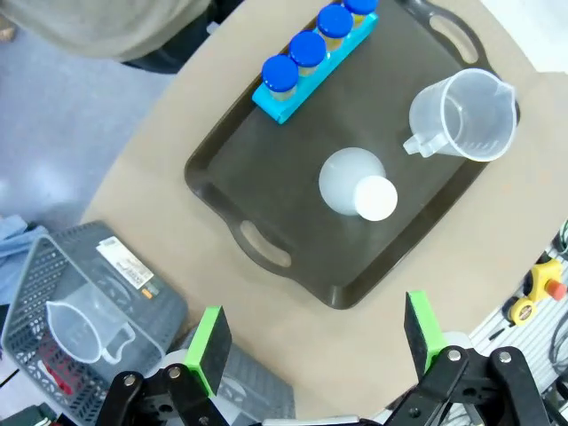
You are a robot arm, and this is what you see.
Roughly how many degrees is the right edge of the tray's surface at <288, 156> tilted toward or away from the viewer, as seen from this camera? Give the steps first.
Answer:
Normal (right, down, forward): [-0.06, 0.21, -0.98]
Result: toward the viewer by 3°
